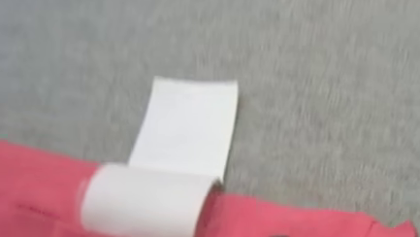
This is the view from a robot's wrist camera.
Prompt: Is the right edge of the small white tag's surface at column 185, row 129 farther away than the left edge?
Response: no

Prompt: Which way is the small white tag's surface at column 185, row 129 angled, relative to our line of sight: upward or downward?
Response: up

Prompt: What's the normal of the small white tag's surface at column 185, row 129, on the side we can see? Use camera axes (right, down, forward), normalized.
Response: [-0.16, -0.64, -0.75]

